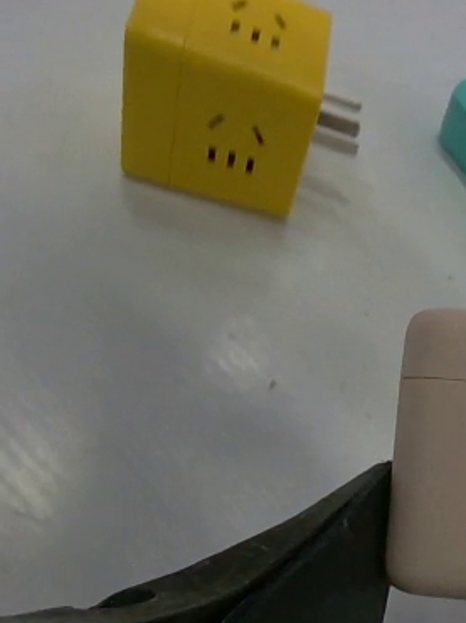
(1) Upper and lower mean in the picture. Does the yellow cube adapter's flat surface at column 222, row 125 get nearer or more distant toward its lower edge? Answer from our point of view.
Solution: More distant
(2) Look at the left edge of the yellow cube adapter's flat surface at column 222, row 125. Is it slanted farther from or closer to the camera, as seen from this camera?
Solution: Farther from the camera
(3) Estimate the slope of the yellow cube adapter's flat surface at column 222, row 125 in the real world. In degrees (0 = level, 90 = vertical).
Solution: 88°
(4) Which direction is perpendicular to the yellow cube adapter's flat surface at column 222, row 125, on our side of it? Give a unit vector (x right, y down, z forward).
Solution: (-0.13, 0.75, -0.64)
